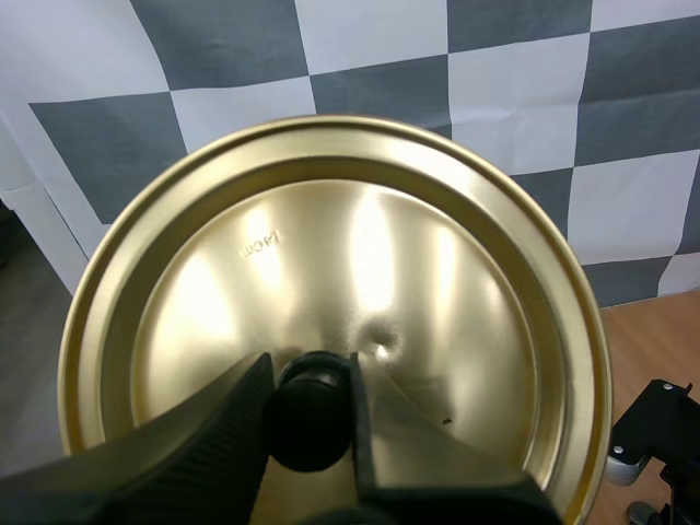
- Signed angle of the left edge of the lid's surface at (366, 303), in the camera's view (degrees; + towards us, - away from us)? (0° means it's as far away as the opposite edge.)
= -2
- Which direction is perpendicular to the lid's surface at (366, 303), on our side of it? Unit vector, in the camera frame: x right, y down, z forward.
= (-0.07, -0.05, -1.00)
